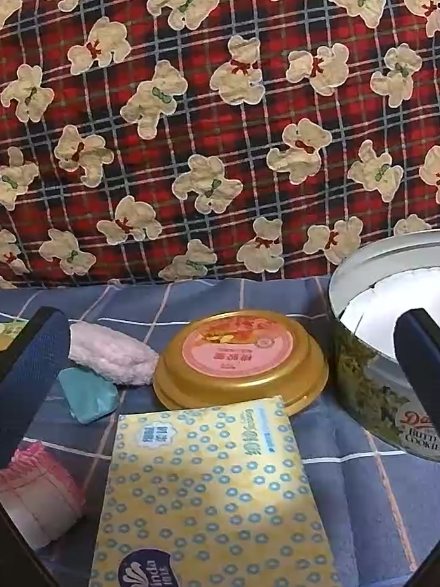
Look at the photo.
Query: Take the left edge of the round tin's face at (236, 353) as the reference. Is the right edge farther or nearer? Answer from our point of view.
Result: nearer
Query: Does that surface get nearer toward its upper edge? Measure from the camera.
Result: nope
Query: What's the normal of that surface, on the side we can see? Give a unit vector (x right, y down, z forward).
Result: (-0.11, -0.88, -0.45)
